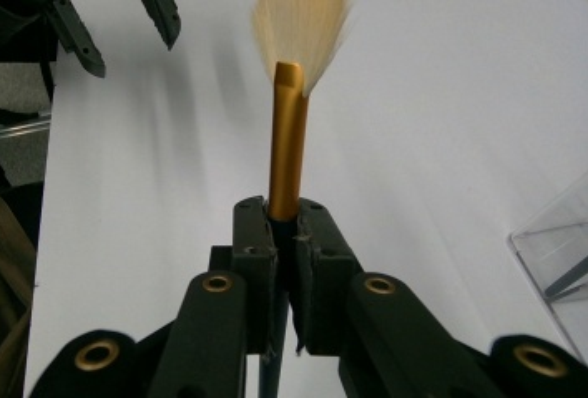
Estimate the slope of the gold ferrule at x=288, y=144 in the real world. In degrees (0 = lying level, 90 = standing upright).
58 degrees.
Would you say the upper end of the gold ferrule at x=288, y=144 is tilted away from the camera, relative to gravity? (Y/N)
Y
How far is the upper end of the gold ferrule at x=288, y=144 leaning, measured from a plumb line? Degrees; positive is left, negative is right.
-2
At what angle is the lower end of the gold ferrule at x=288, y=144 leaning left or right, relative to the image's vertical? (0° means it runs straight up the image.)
3 degrees left.
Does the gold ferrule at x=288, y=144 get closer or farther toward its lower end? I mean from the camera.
Farther.
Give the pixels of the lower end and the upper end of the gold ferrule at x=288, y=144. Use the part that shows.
x=284, y=220 and x=292, y=63
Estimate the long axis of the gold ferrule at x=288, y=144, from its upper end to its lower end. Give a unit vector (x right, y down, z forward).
[-0.06, 0.90, 0.43]
